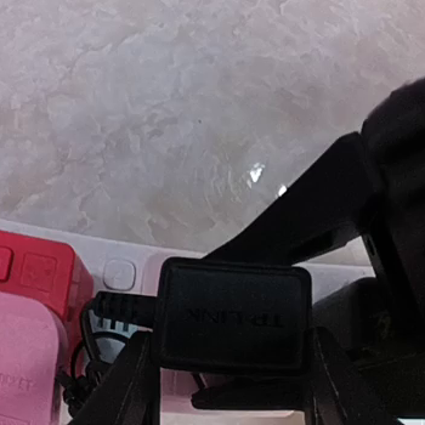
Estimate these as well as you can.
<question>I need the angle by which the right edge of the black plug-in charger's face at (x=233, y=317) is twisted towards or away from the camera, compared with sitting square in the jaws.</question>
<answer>1° away</answer>
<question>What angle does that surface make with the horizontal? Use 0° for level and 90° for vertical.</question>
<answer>12°</answer>
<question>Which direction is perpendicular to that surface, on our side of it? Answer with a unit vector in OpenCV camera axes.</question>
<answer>x=-0.02, y=-0.26, z=-0.97</answer>
